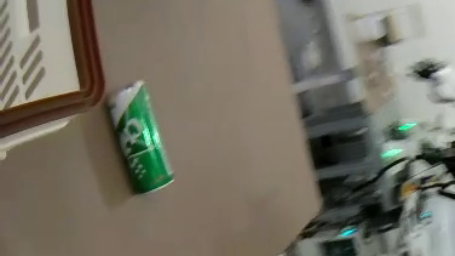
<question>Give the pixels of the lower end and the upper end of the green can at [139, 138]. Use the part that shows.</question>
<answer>[157, 190] and [123, 86]</answer>
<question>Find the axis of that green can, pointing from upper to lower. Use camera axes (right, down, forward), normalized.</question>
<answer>[0.30, 0.95, 0.09]</answer>
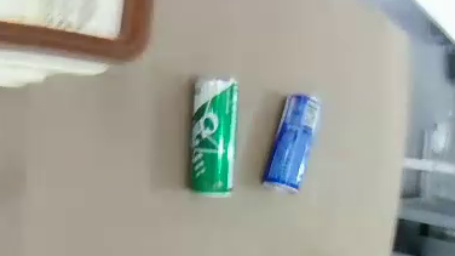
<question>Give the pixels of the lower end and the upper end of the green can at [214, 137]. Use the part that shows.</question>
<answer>[211, 195] and [217, 78]</answer>
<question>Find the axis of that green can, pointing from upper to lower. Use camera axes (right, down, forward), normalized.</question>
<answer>[-0.06, 1.00, -0.03]</answer>
